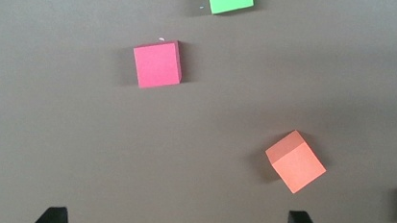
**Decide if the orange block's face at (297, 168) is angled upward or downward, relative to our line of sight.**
Down

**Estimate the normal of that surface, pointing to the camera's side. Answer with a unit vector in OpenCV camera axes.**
(-0.02, 0.23, -0.97)

